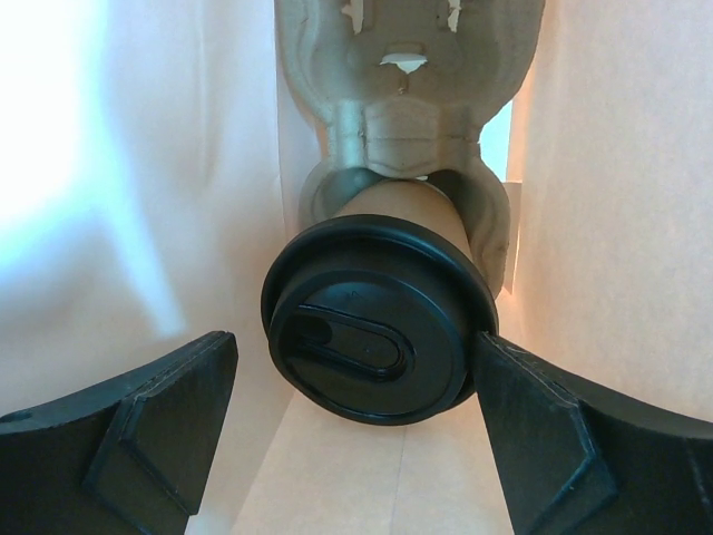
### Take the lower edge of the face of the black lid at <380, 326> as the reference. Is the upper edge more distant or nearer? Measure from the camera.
nearer

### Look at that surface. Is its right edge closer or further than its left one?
closer

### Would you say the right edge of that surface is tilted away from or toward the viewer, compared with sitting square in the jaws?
toward the viewer

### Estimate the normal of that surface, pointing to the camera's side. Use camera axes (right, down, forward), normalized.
[-0.27, 0.44, -0.86]

